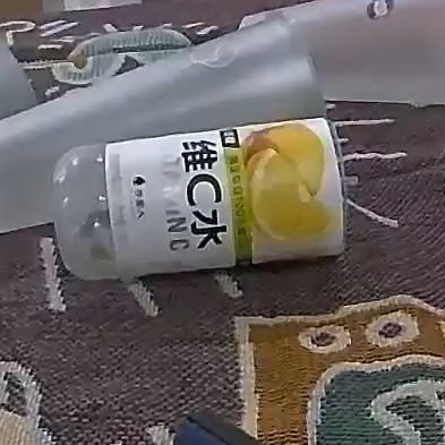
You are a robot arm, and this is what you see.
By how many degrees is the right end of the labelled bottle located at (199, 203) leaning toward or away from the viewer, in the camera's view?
toward the viewer by 2 degrees
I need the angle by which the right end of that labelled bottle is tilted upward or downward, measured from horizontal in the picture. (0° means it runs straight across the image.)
upward by 7 degrees
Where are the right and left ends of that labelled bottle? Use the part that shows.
(343, 185) and (54, 222)
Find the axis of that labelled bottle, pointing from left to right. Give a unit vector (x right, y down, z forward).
x=0.99, y=-0.12, z=0.00
